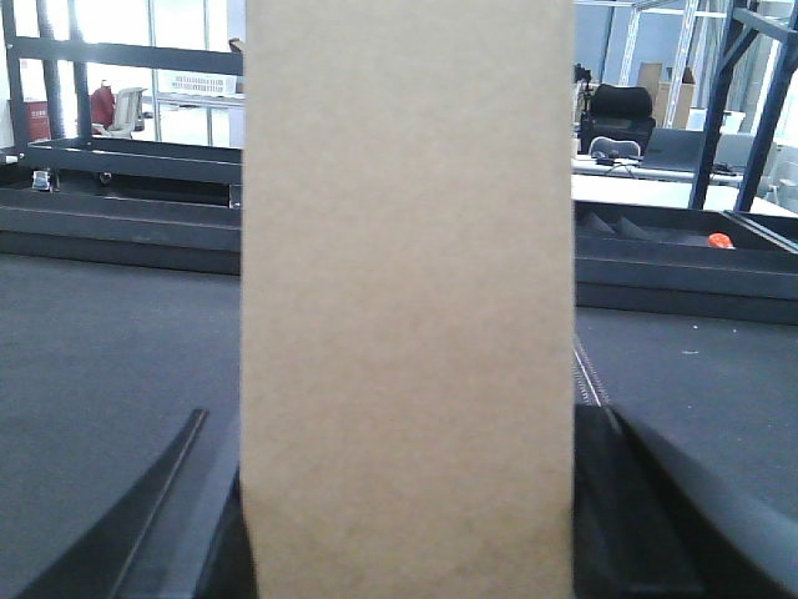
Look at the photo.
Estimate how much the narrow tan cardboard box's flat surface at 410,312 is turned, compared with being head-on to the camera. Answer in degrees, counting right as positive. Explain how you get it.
Normal (right, down, forward): [0.01, 0.06, -1.00]
Result: 2
